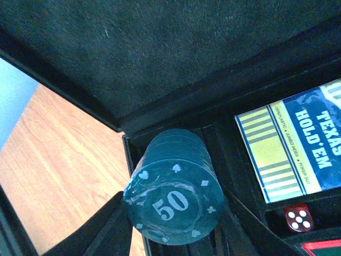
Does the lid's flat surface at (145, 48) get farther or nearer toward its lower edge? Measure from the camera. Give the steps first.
Normal (right, down, forward): [0.11, 0.83, -0.54]
Result: Farther

